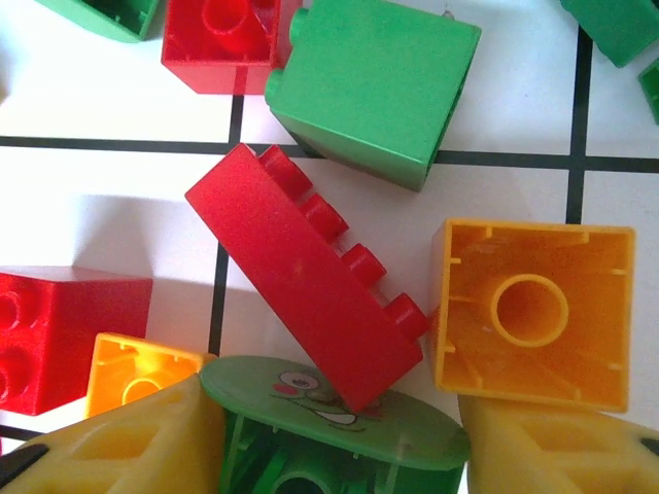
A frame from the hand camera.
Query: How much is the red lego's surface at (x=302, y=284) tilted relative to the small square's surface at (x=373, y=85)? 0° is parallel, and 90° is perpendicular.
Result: 1 degree.
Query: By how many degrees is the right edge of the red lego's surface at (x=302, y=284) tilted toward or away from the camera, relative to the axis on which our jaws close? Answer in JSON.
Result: {"direction": "toward", "degrees": 9}
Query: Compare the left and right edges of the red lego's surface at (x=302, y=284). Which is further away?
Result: The left edge.
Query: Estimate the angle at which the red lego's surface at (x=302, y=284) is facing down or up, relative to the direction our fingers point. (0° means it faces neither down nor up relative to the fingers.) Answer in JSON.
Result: {"direction": "up", "degrees": 29}
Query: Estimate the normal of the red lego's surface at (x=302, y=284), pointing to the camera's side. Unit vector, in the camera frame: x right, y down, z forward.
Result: [-0.17, -0.05, -0.98]
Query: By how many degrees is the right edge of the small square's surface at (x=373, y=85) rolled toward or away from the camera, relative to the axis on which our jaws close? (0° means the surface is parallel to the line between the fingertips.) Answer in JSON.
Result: {"direction": "toward", "degrees": 9}
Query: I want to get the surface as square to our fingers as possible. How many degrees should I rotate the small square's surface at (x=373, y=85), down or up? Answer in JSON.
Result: {"turn": "down", "degrees": 28}
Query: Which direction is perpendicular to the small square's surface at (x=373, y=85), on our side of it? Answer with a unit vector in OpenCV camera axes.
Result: [-0.17, -0.03, -0.98]
